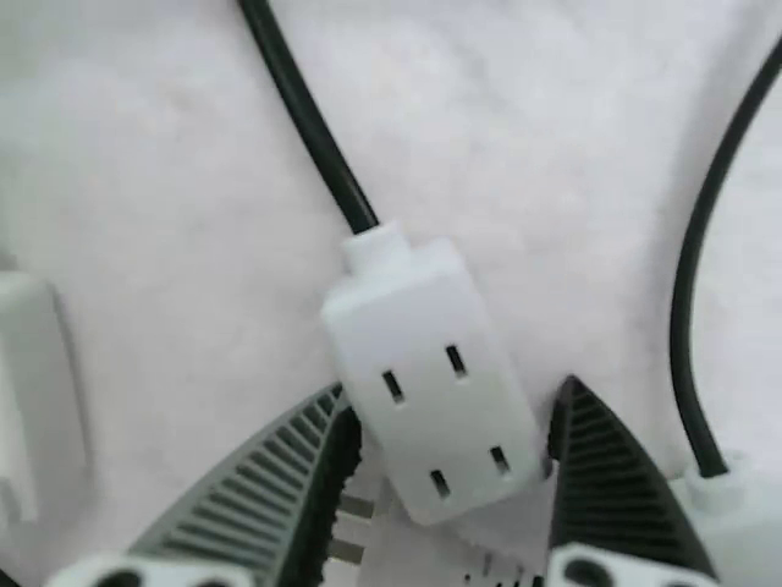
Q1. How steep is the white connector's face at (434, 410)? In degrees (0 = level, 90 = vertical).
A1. 4 degrees

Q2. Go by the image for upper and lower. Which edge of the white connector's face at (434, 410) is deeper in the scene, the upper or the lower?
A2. The lower edge

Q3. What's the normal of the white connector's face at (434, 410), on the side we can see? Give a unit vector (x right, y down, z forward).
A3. (0.01, 0.28, -0.96)

